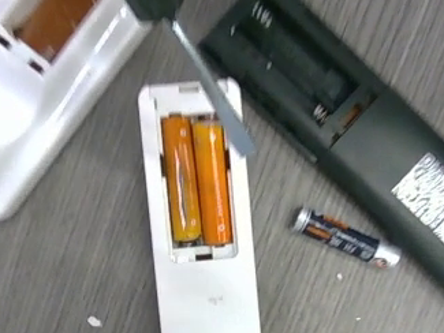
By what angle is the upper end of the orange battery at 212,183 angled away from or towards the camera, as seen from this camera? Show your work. Ends: upper 207,119; lower 218,245
Axis, lower to upper (right, down, forward): x=-0.08, y=-0.99, z=0.07
Result: 2° away
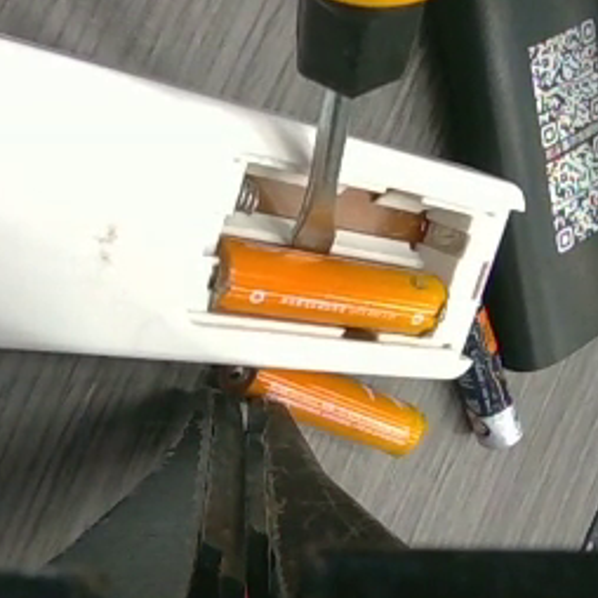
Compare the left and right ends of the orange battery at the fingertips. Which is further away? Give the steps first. Ends: right 444,311; left 214,272
Axis, left to right (right, down, forward): x=0.78, y=0.12, z=0.61
Result: right
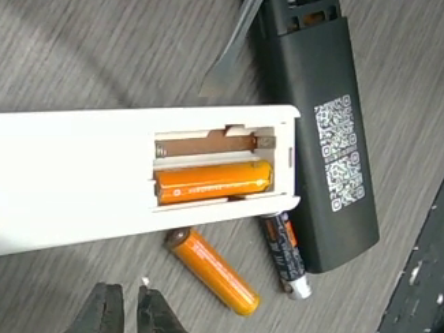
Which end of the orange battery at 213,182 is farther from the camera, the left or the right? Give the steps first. Ends: left 157,191; right 272,174
Axis, right to left (right, down, forward): x=-0.78, y=0.10, z=-0.62
Result: right
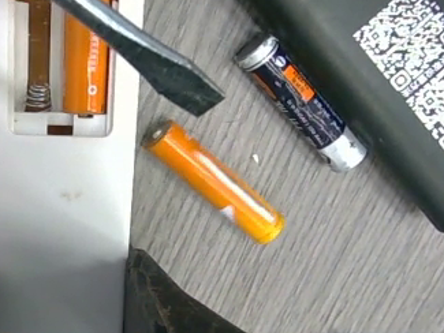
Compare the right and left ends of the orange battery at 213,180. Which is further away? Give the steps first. Ends: right 278,235; left 152,128
Axis, left to right (right, down, forward): x=0.70, y=0.62, z=0.36
Result: right
